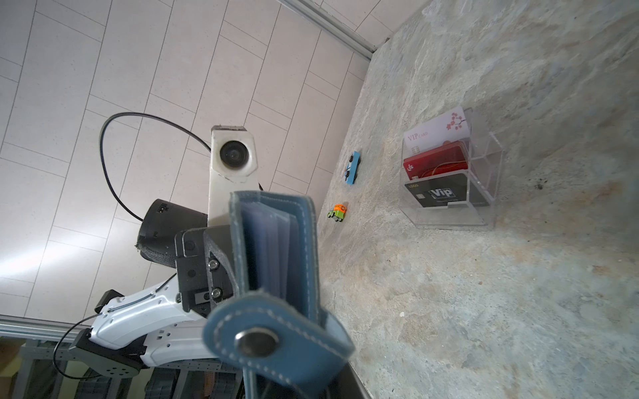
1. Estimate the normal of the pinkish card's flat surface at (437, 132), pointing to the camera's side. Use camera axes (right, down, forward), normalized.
[-0.84, 0.35, -0.41]
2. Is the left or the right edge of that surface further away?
Left
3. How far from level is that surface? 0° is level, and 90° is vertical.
40 degrees
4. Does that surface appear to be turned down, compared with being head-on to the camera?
Yes
